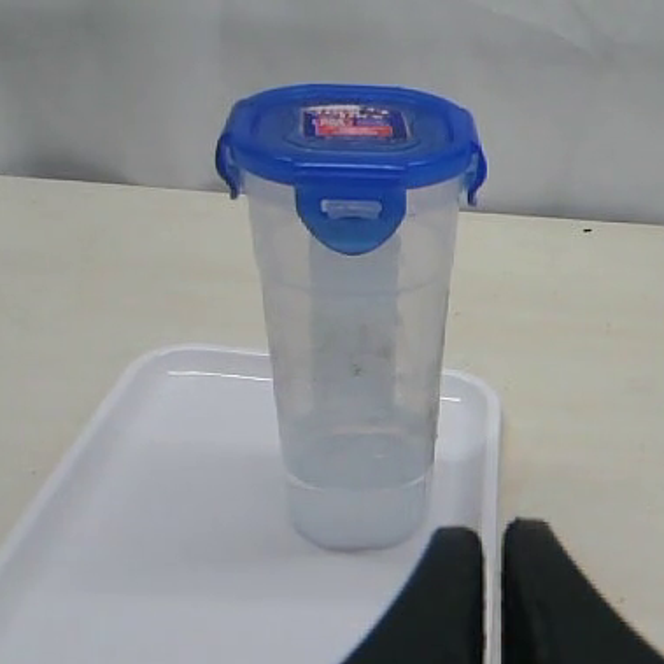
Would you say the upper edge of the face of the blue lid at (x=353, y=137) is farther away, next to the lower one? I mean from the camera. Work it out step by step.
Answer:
Normal (right, down, forward): [-0.07, -0.83, -0.55]
Result: Yes
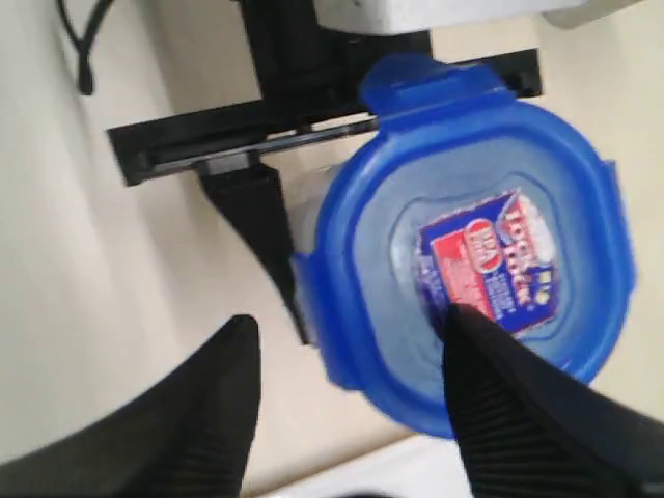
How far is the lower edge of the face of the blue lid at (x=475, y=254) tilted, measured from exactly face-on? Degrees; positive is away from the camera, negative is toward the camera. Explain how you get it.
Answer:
Normal (right, down, forward): [0.32, 0.09, -0.94]
Result: 7
